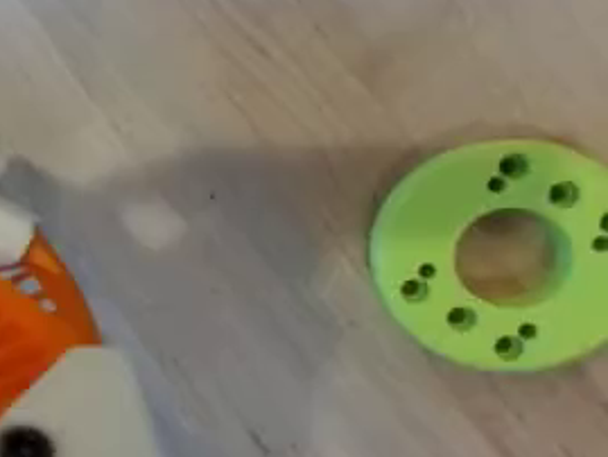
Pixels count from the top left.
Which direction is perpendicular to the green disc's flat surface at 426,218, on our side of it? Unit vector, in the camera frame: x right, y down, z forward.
(0.13, 0.08, -0.99)
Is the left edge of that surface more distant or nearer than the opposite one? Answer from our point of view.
nearer
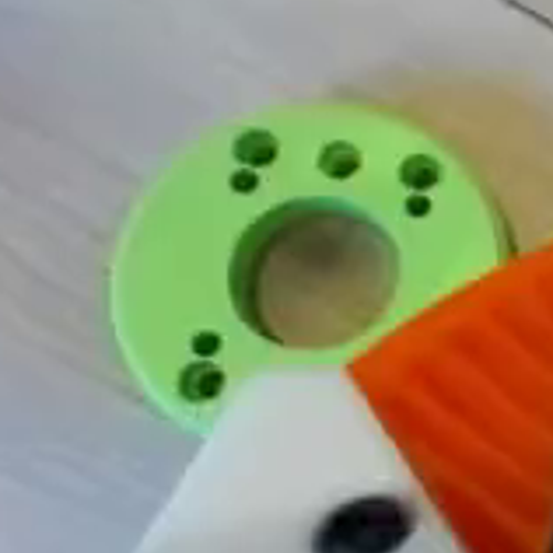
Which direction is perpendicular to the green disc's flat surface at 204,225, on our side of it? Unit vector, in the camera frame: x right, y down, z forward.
(-0.20, -0.19, -0.96)
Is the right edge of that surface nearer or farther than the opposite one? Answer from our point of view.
nearer
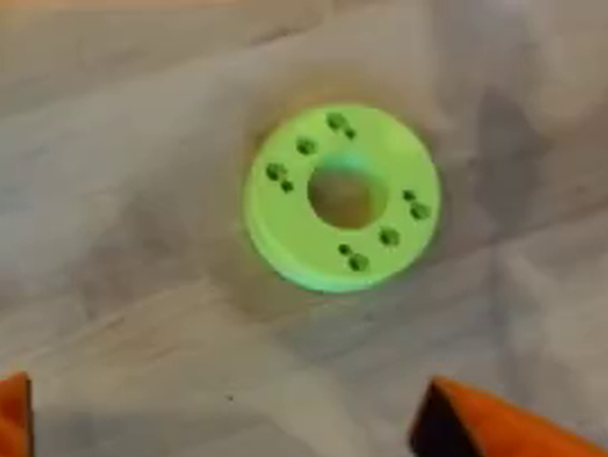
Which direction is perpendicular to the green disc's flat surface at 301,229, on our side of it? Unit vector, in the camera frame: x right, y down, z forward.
(0.33, -0.44, -0.83)
